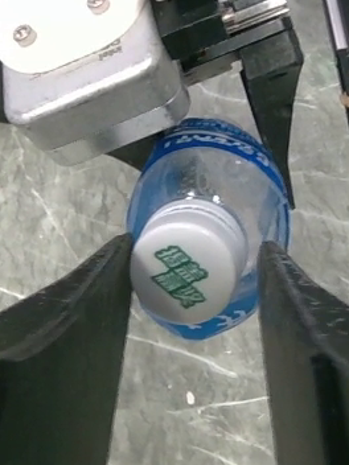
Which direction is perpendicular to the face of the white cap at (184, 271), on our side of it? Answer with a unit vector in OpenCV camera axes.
(-0.13, 0.36, -0.92)

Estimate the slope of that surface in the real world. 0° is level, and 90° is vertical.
47°

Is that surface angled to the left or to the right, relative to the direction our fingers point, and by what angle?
to the left by 3°

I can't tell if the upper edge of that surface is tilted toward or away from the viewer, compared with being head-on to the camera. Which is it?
toward the viewer

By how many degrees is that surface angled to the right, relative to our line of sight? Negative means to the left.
-7

